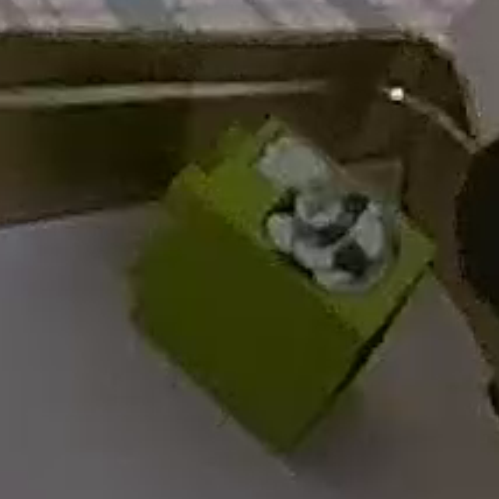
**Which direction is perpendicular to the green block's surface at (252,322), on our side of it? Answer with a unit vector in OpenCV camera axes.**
[-0.46, 0.38, -0.80]

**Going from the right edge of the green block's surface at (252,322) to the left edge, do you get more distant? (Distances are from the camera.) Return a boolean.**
true

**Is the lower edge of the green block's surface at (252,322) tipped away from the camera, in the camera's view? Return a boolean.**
true

